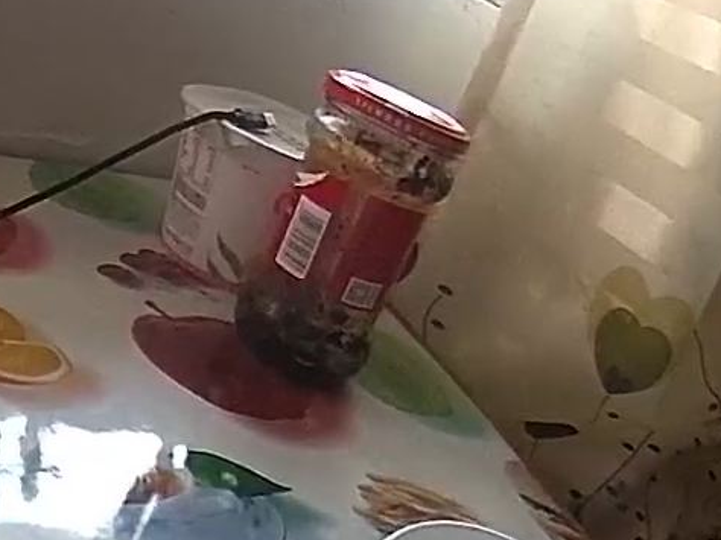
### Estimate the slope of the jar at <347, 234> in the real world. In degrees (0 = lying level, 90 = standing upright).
89 degrees

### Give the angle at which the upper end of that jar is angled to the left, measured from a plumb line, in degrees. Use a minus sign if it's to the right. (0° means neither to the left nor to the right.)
1

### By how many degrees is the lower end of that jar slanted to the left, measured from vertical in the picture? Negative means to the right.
24

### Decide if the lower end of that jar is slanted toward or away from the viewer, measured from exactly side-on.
Away from the viewer

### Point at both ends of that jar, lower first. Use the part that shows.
<282, 375> and <408, 93>

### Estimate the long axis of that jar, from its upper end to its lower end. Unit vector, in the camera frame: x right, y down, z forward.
x=-0.42, y=0.86, z=0.28

